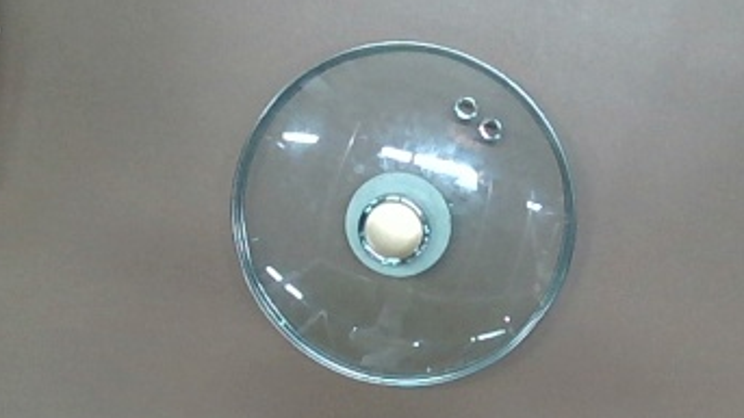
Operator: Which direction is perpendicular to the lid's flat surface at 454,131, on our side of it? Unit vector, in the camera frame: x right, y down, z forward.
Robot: x=-0.12, y=0.12, z=-0.99
